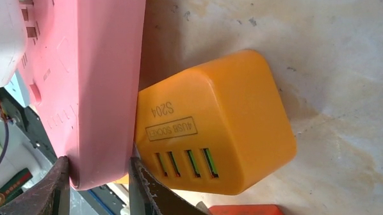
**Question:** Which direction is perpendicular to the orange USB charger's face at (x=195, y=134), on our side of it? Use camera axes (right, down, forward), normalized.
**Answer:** x=-0.65, y=0.27, z=-0.71

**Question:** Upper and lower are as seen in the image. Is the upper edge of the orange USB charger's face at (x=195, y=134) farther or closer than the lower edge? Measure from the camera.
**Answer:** Closer.

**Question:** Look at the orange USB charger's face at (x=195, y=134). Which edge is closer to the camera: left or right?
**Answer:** The right edge.

